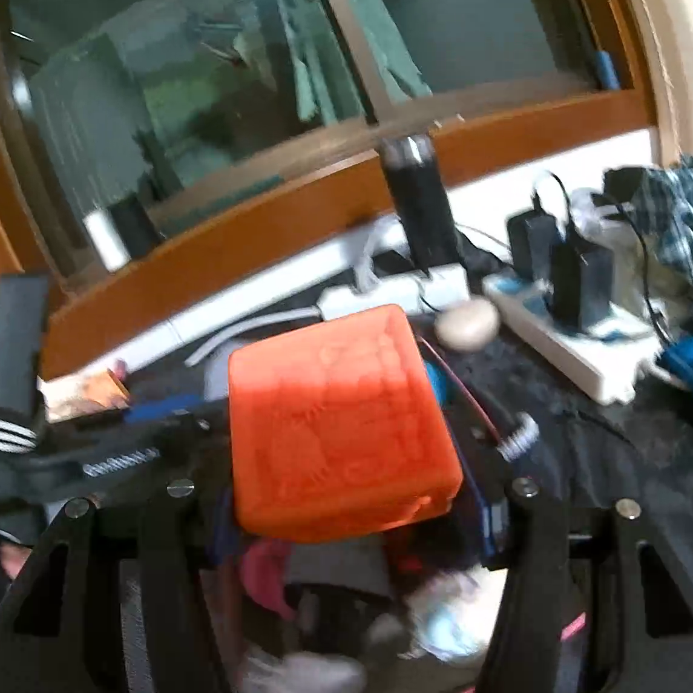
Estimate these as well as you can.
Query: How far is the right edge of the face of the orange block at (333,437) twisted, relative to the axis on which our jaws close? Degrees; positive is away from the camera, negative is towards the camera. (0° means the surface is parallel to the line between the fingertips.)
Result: -10
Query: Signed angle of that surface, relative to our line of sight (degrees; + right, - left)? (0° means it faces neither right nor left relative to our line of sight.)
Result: -13
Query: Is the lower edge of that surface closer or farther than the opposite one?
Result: closer
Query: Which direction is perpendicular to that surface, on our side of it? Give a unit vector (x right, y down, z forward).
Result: [-0.18, -0.55, -0.82]
